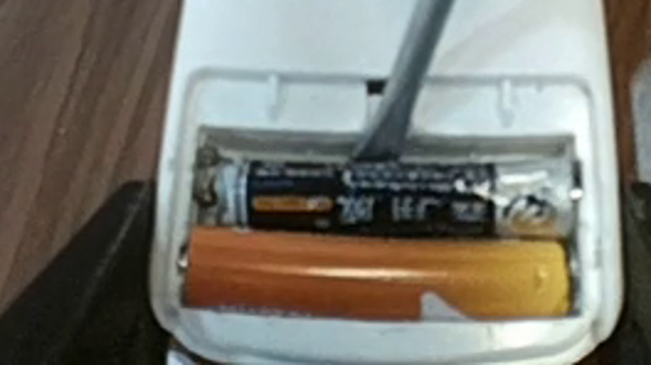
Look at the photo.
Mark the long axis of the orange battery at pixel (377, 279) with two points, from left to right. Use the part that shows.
(185, 264) and (570, 279)
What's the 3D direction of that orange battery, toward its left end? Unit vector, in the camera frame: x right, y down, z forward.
(-1.00, -0.06, 0.02)
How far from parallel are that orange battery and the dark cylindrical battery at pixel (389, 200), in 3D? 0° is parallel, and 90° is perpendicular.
3 degrees
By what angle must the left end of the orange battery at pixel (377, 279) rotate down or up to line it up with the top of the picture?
turn it down by 2 degrees
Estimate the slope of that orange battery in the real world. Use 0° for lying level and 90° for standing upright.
26 degrees
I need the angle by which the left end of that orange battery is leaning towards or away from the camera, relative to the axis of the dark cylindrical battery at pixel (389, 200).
towards by 3 degrees
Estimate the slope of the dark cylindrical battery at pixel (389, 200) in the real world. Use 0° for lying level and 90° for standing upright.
23 degrees
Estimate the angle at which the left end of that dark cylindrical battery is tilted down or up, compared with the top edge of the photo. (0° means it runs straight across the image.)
up by 2 degrees
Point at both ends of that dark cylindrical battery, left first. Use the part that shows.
(201, 186) and (578, 202)
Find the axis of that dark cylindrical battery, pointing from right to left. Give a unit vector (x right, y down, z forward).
(-1.00, -0.06, 0.07)
